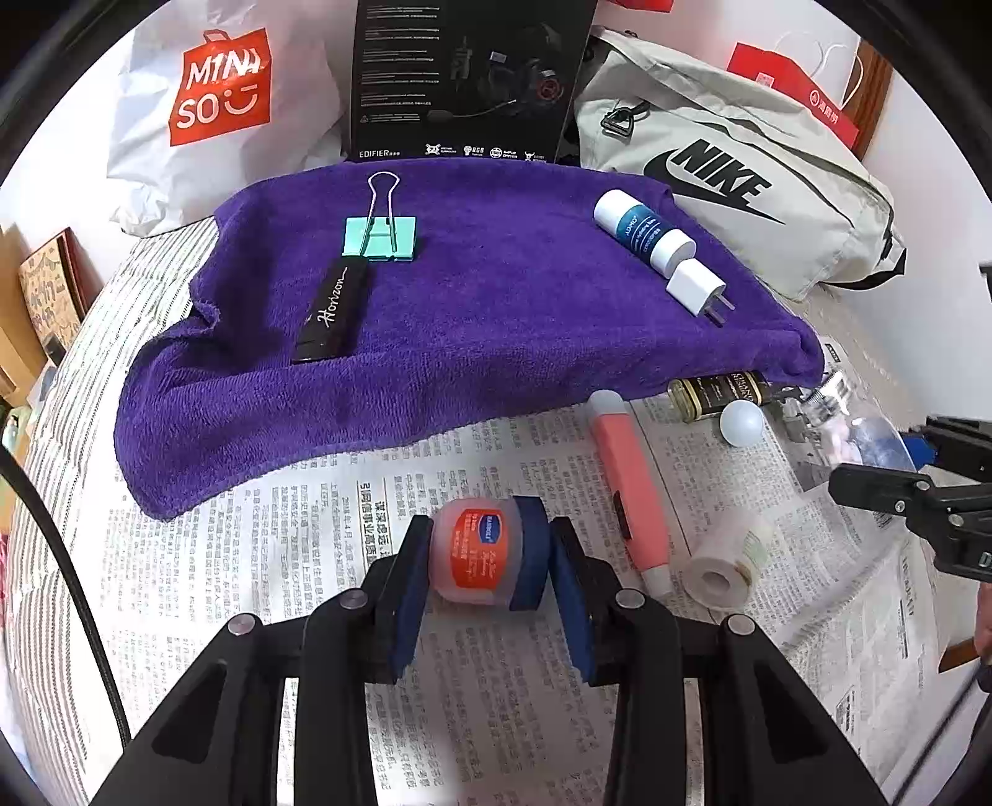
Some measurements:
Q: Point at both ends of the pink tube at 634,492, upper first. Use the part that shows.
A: 601,390 and 661,596
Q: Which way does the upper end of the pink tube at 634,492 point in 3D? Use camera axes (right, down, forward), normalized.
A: [-0.14, -0.81, 0.57]
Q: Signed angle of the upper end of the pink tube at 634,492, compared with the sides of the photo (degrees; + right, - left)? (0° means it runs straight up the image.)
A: -16
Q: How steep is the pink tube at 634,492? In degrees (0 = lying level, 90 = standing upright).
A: 2°
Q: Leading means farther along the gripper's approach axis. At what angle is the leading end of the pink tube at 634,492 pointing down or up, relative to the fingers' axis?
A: 43° up
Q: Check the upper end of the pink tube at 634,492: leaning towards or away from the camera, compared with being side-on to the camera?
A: away
